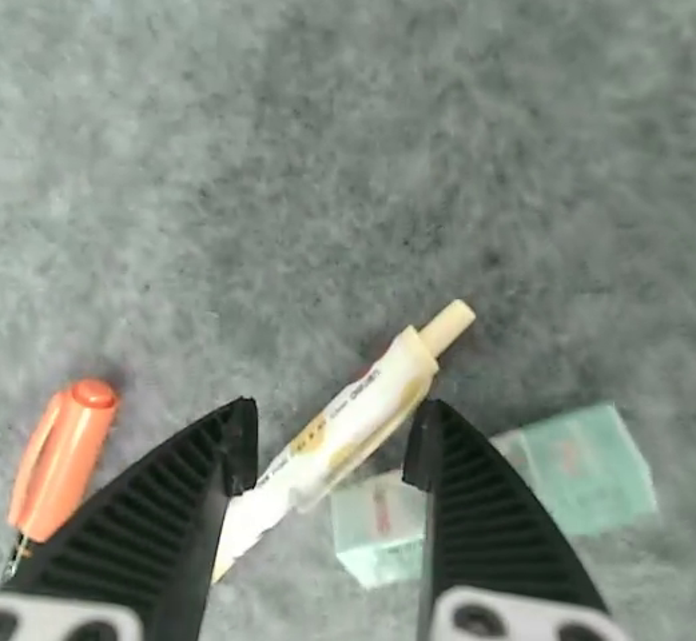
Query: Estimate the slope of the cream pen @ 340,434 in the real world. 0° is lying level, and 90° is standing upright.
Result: 1°
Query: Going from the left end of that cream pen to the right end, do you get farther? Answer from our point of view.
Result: no
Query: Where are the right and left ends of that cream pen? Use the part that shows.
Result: 469,307 and 204,569
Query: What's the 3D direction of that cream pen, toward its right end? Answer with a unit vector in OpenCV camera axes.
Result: (0.67, -0.71, -0.23)
